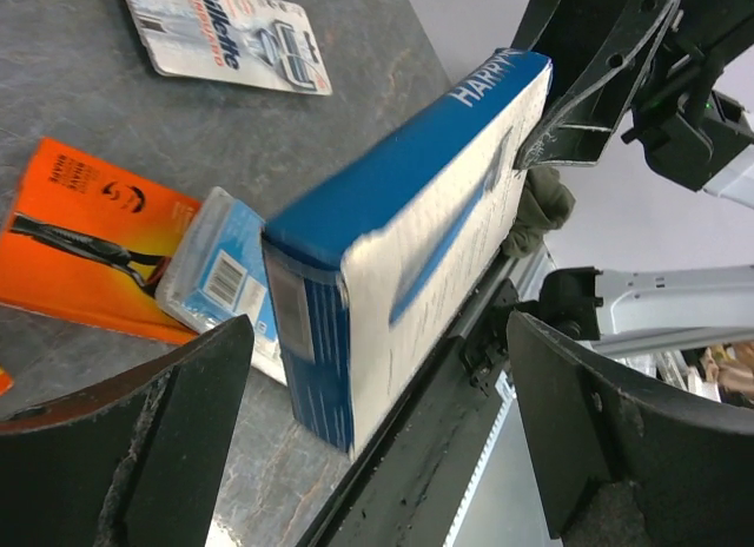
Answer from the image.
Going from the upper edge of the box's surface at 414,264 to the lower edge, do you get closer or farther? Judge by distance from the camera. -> Farther
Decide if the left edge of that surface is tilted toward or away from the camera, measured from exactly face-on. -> Toward
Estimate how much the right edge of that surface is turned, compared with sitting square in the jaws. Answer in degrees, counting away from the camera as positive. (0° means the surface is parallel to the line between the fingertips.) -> 58
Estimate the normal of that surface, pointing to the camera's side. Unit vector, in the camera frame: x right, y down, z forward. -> [0.85, 0.36, -0.39]
